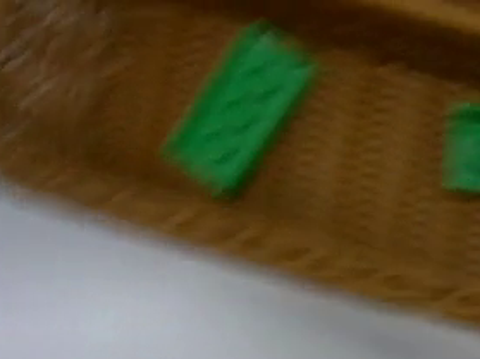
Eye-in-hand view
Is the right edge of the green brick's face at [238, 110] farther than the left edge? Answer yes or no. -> no
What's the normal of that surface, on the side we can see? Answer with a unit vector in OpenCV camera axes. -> (-0.40, -0.25, -0.88)
